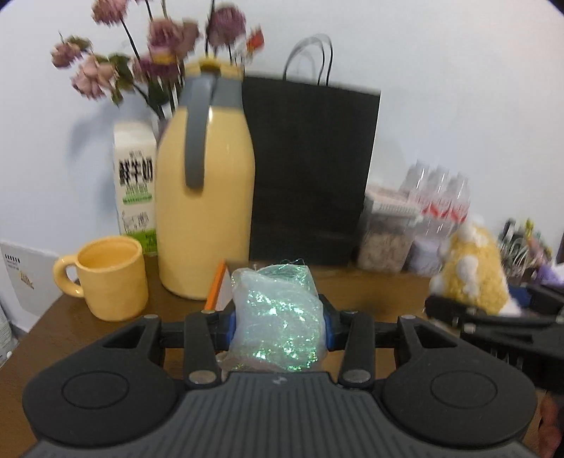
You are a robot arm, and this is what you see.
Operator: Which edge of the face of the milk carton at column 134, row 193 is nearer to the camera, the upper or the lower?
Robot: Upper
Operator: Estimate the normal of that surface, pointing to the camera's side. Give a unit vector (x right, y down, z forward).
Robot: x=0.56, y=0.34, z=-0.75
